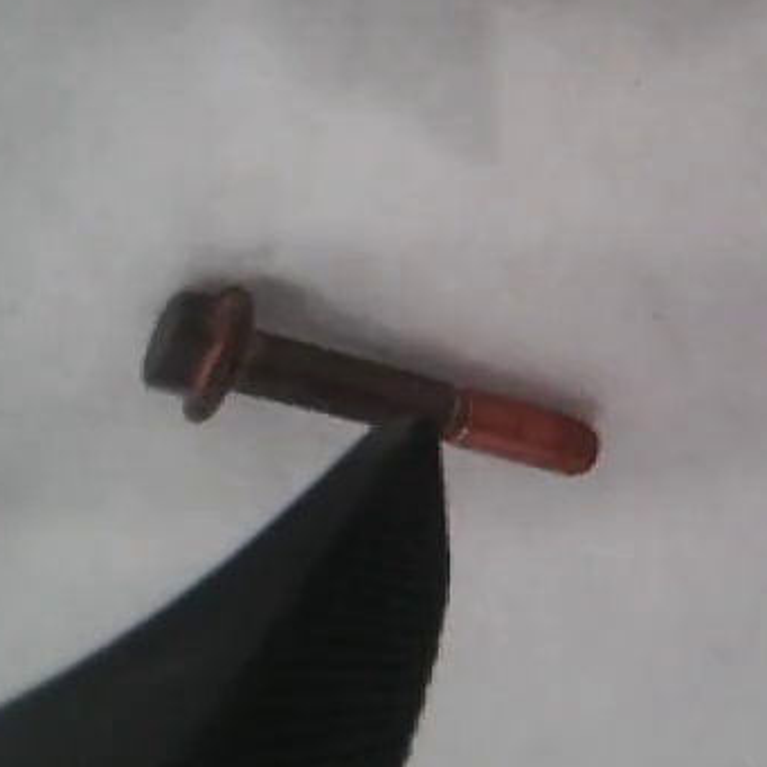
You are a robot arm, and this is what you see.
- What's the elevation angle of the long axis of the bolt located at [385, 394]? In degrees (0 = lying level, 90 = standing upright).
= 10°
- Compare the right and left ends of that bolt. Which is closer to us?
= The left end
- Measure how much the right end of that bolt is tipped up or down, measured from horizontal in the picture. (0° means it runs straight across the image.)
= 14° down
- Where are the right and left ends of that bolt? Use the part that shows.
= [600, 449] and [151, 335]
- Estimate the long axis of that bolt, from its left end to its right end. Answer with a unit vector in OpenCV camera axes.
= [0.86, 0.25, 0.44]
